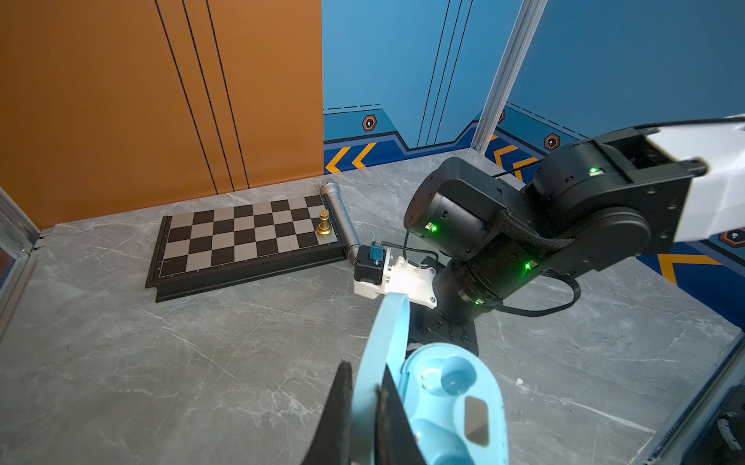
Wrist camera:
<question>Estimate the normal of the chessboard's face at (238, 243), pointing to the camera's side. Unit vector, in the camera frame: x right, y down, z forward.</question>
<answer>x=0.11, y=-0.72, z=-0.68</answer>
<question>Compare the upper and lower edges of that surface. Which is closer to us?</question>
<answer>the lower edge</answer>
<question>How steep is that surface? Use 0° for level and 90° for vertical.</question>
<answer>0°</answer>
